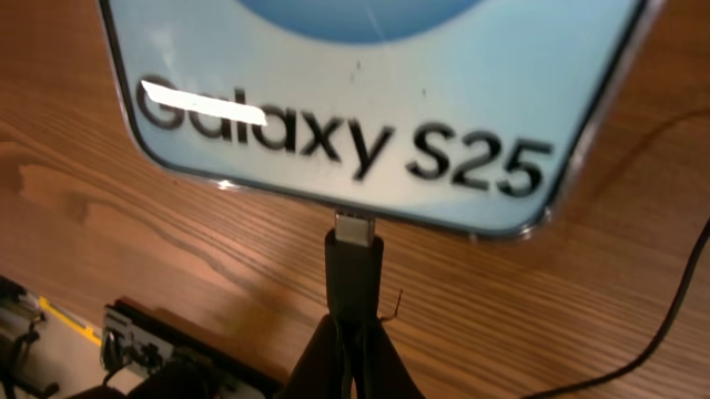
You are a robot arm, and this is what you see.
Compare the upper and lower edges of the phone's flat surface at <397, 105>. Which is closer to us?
The upper edge
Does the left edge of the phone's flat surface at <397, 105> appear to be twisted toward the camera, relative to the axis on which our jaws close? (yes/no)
No
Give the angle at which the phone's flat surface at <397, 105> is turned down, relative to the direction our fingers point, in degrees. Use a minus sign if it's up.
2
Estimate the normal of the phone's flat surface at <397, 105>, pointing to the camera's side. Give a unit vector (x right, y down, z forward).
(-0.18, 0.43, -0.88)
